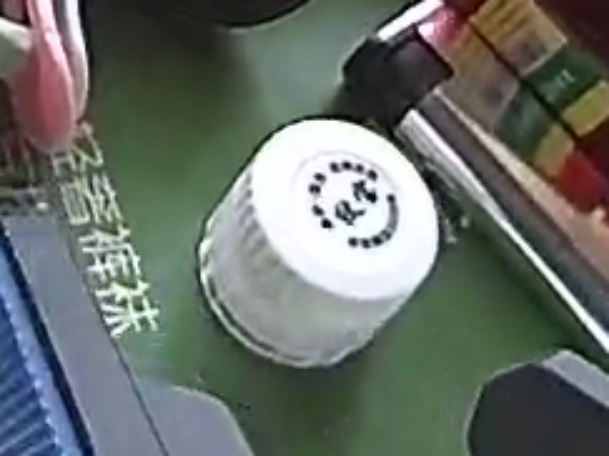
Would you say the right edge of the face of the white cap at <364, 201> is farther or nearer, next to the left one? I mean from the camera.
farther
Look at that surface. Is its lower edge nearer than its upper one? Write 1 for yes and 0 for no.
1
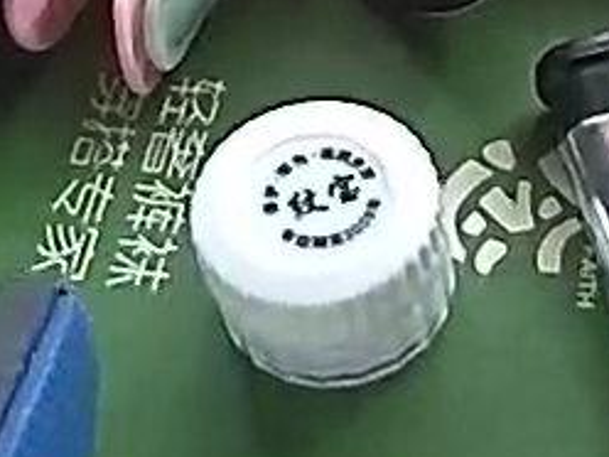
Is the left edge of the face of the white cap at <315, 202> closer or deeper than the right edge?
deeper
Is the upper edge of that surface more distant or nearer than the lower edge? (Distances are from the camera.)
more distant
